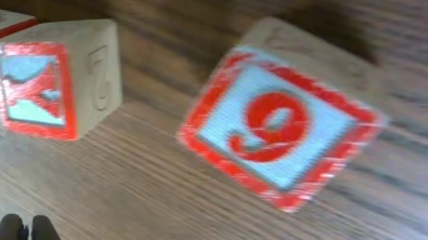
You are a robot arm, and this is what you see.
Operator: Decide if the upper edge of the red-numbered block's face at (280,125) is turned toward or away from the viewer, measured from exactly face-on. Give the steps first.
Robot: Normal (right, down, forward): (-0.27, 0.35, -0.90)
Result: toward
